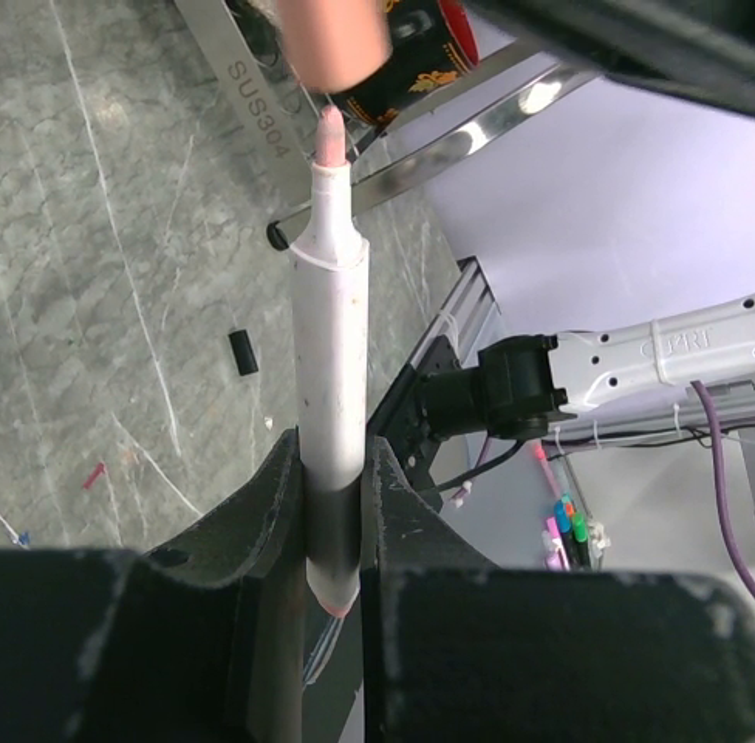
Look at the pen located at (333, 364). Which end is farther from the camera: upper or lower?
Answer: the lower end
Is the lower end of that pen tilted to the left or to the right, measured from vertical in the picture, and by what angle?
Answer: 0 degrees
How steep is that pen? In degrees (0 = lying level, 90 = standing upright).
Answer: 29 degrees
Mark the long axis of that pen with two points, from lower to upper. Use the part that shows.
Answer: (336, 620) and (331, 106)
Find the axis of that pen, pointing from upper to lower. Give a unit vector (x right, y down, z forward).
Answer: [-0.03, 0.84, 0.54]
